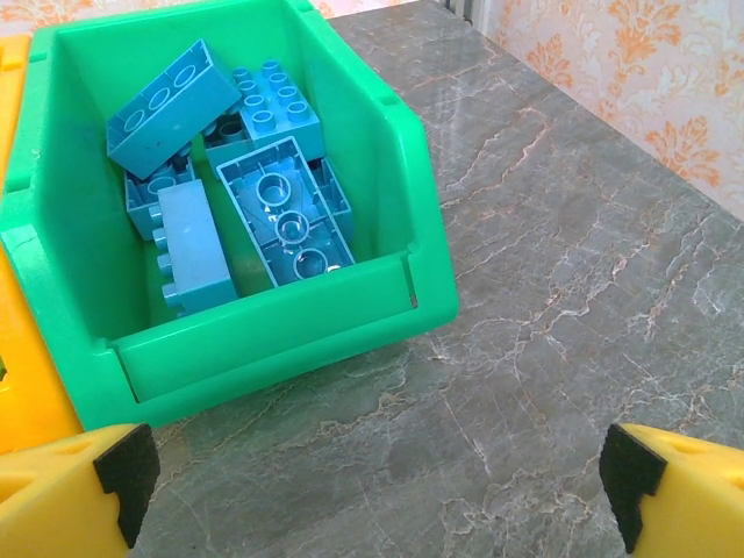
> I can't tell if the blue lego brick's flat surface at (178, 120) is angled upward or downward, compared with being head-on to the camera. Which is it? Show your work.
Normal (right, down, forward): (0.36, 0.65, -0.67)
Result: Downward.
